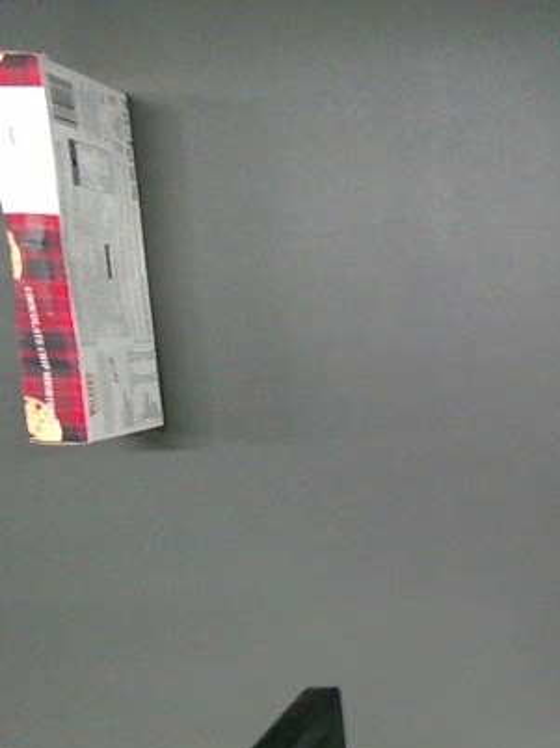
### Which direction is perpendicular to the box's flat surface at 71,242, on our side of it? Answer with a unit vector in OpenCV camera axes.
x=0.91, y=-0.02, z=-0.41

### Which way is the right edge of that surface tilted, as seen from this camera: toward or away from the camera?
away from the camera

